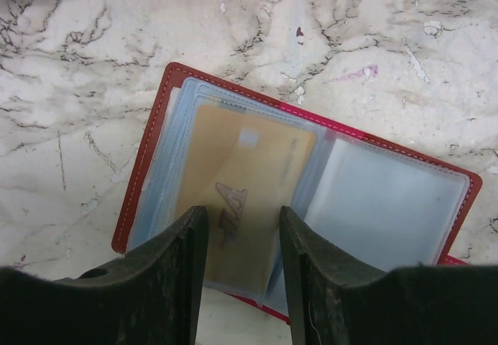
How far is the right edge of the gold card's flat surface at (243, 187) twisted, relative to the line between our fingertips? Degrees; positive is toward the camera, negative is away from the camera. 4
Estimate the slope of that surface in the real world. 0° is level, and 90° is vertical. 1 deg
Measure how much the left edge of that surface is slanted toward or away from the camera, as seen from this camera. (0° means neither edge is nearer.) 7 deg away
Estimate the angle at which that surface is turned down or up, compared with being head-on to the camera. 8 deg down
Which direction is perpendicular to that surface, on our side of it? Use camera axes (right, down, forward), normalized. x=-0.10, y=0.10, z=-0.99
